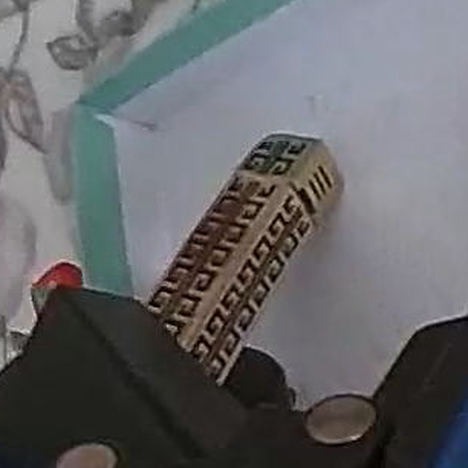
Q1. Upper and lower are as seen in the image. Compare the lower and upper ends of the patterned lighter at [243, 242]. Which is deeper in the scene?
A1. upper

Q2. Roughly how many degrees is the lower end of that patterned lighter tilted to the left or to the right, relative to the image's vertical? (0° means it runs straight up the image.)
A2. 32° left

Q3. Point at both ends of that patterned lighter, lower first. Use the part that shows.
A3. [177, 353] and [314, 134]

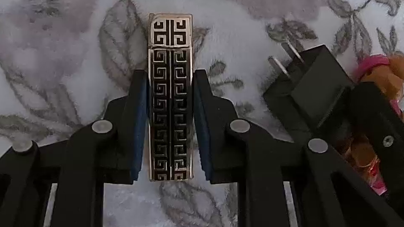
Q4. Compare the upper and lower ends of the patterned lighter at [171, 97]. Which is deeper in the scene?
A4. lower

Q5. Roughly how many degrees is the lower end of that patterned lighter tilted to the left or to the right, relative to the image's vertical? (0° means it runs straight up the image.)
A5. 1° left

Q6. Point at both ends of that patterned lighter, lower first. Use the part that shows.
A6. [170, 180] and [173, 14]

